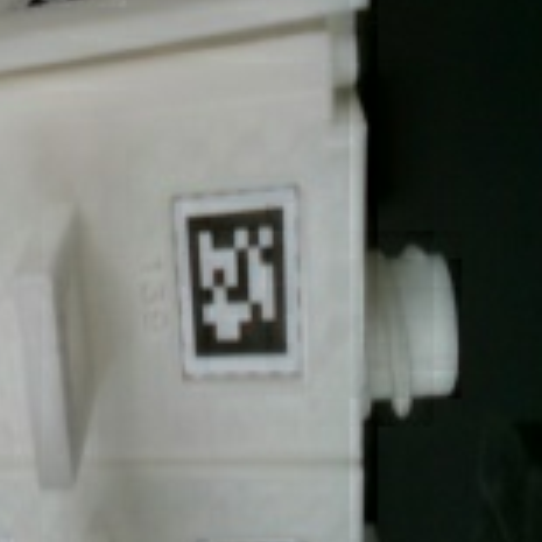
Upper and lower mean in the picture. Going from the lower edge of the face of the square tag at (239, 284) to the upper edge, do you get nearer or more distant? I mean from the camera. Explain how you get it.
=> Normal (right, down, forward): [0.04, 0.47, -0.88]
Result: nearer
